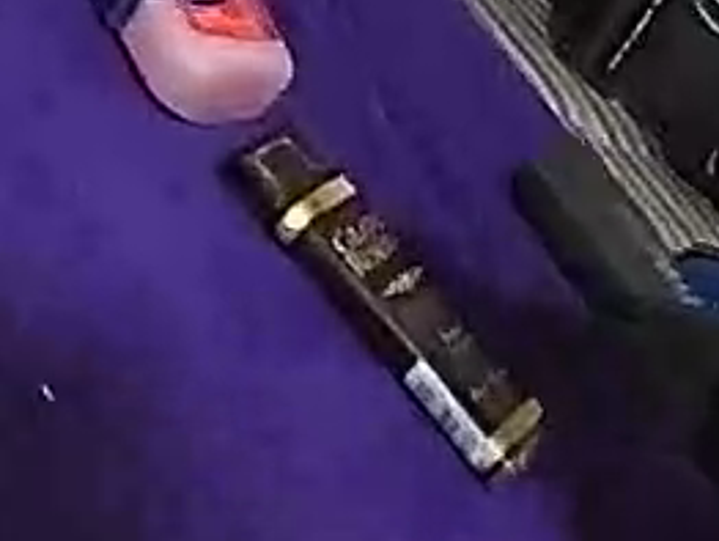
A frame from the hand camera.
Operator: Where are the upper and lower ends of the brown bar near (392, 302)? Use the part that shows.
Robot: (250, 139) and (527, 469)
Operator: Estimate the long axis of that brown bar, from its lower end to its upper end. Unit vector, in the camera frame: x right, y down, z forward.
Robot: (-0.67, -0.74, 0.12)
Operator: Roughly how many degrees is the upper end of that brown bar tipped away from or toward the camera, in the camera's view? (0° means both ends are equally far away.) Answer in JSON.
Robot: {"direction": "away", "degrees": 5}
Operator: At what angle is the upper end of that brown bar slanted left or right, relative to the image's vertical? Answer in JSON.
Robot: {"direction": "left", "degrees": 40}
